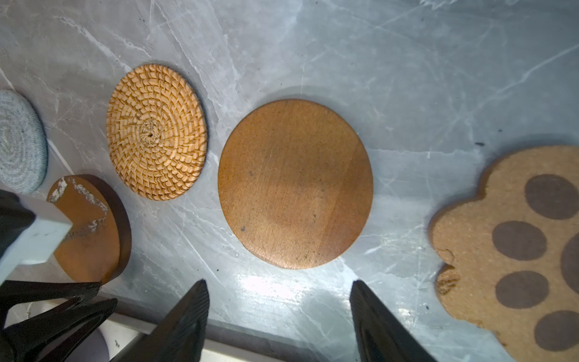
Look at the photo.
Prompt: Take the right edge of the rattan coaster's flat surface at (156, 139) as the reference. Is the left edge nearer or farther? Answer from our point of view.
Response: Farther.

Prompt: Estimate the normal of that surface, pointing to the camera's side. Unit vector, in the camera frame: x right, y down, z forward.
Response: [-0.25, 0.14, -0.96]

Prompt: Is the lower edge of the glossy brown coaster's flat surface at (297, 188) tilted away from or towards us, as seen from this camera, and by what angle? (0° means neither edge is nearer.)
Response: 11 degrees away.

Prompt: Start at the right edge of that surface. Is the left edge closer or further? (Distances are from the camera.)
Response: Further.

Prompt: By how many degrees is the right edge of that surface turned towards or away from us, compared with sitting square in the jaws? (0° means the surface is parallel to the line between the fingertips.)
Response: 15 degrees towards.

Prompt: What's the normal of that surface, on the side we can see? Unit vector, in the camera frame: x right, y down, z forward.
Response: [-0.24, 0.15, -0.96]

